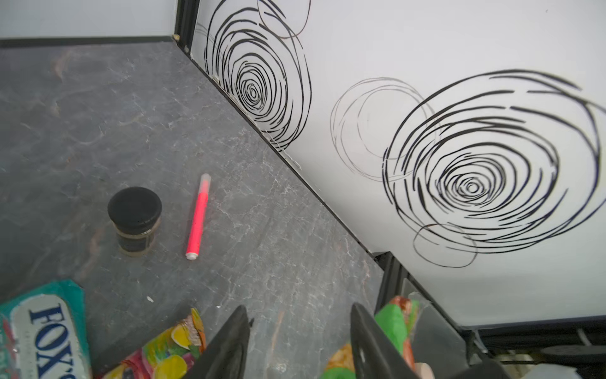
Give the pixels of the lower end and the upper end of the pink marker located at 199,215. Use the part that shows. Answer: 191,259 and 206,173
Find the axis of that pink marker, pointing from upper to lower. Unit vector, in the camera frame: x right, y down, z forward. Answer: x=0.09, y=0.83, z=-0.55
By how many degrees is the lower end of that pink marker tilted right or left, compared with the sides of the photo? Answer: Left by 10°.
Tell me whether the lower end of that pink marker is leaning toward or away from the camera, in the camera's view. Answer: Toward.
